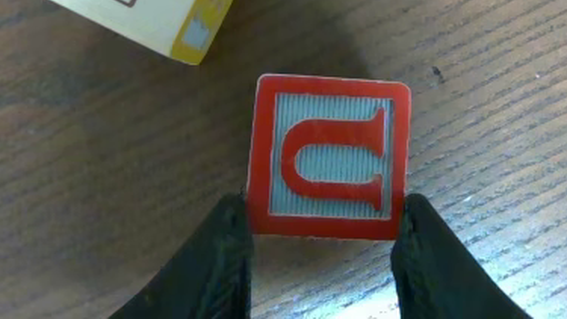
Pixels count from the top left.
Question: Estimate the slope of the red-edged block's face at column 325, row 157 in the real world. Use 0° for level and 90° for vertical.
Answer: 2 degrees.

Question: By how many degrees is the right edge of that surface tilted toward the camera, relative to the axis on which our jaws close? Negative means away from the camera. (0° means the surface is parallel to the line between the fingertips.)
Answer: -1

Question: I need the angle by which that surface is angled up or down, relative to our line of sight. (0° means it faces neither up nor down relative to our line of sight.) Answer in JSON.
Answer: {"direction": "down", "degrees": 5}

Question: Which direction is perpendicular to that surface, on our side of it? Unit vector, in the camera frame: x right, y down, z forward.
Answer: x=-0.05, y=0.09, z=-0.99

